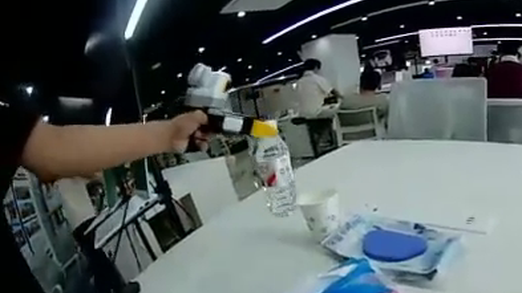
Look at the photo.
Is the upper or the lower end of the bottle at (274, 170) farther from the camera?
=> Lower
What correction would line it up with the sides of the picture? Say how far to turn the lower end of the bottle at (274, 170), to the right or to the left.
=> Turn it 15 degrees left
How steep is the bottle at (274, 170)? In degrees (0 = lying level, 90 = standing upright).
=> 90 degrees
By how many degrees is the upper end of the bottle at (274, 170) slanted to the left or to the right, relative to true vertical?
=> 0 degrees
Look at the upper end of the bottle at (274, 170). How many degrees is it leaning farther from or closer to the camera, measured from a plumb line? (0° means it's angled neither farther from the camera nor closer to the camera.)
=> 0 degrees
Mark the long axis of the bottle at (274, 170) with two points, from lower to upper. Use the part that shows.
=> (287, 214) and (263, 125)
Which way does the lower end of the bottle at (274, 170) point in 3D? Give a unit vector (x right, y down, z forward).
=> [0.28, 0.95, 0.11]
